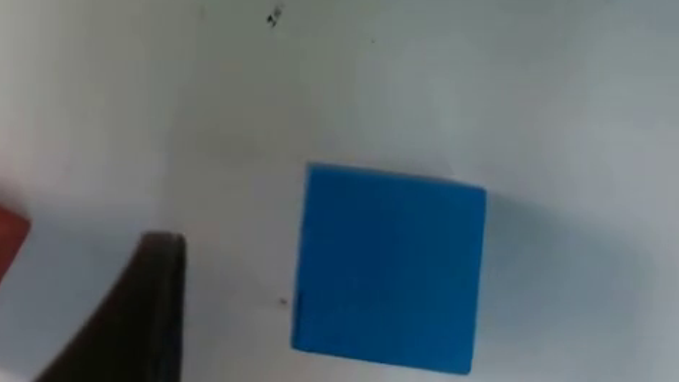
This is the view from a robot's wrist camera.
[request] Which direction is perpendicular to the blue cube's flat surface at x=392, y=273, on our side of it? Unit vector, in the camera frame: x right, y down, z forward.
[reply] [0.04, 0.05, -1.00]
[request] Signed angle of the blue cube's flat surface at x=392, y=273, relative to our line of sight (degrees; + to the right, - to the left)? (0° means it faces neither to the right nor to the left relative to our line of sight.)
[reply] 5
